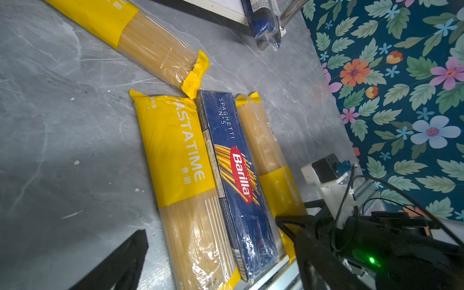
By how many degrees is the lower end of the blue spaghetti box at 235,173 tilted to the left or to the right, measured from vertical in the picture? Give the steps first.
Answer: Ends: lower 264,278; upper 211,87
Result: 16° to the right.
